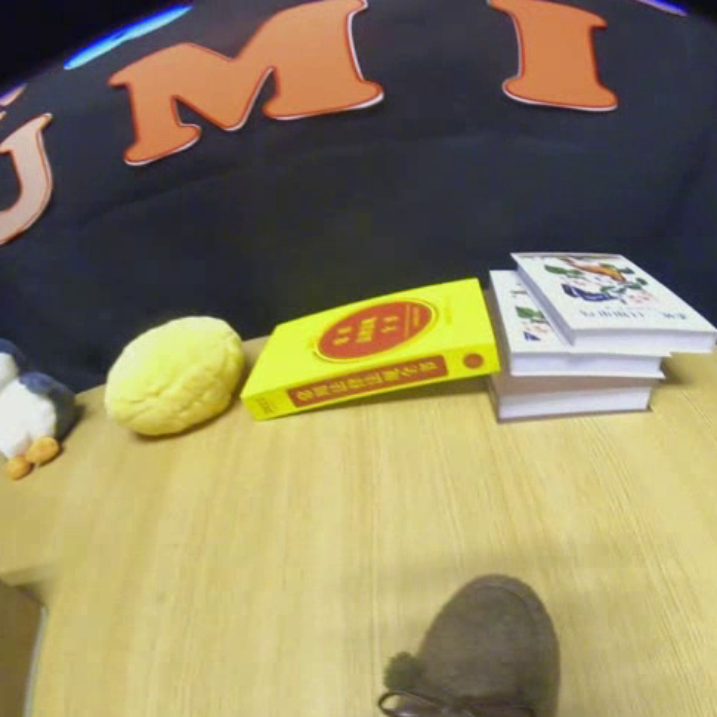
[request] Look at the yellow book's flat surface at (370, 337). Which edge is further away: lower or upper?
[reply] Upper.
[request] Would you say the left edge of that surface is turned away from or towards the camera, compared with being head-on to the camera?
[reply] Away.
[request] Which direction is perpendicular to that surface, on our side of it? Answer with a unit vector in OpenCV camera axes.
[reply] [-0.35, -0.80, -0.48]
